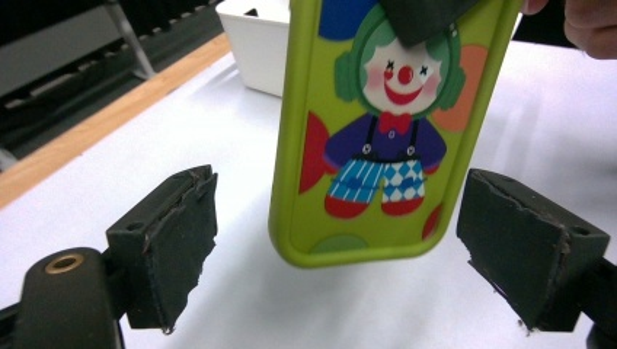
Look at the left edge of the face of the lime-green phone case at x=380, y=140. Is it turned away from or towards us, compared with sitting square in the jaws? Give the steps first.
Normal (right, down, forward): (0.26, 0.40, -0.88)
Line between the fingertips: (1.00, 0.00, 0.00)
Result: towards us
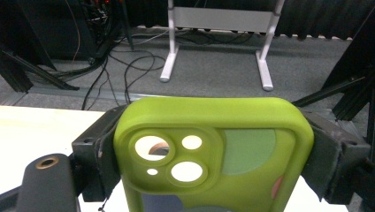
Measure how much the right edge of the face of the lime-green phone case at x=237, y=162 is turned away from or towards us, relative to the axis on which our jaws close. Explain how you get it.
Normal (right, down, forward): (0.01, 0.43, -0.90)
Line between the fingertips: (1.00, 0.01, 0.01)
Result: 0°
